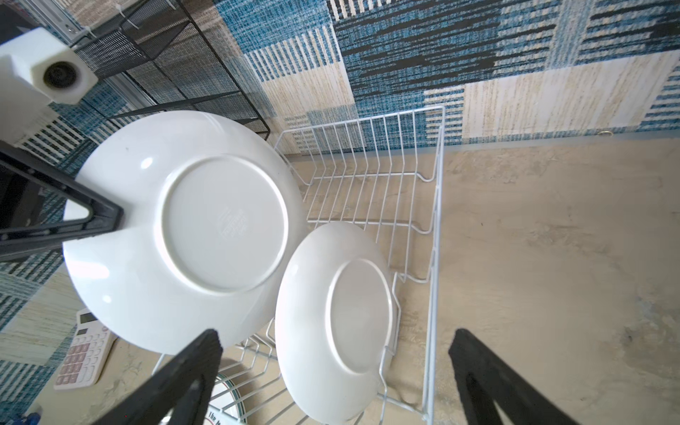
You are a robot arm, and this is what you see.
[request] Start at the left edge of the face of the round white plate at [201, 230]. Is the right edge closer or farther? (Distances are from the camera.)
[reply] Farther
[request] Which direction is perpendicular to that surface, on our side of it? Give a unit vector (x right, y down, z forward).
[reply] x=0.63, y=-0.03, z=-0.78
